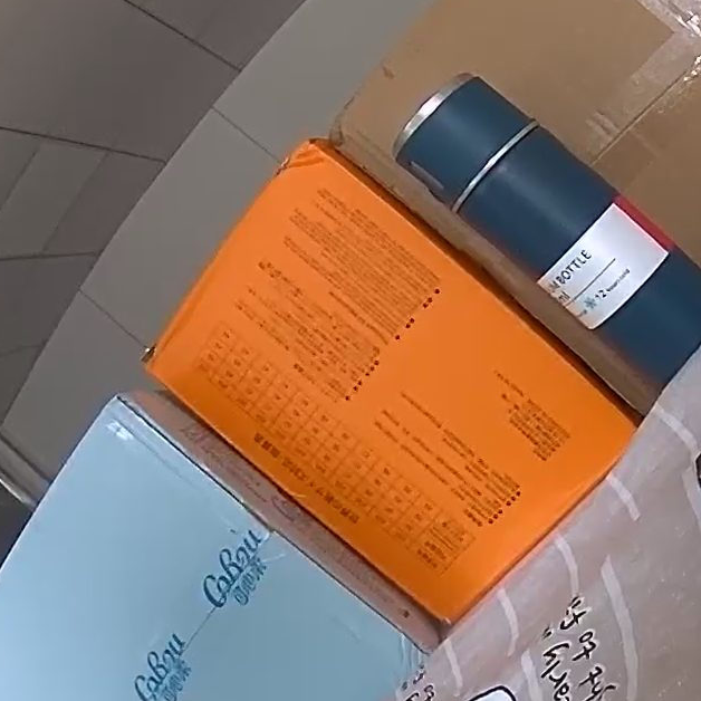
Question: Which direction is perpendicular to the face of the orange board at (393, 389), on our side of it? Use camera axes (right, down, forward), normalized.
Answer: x=-0.31, y=0.21, z=-0.93

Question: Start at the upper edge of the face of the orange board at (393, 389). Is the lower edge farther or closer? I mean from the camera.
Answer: Farther.

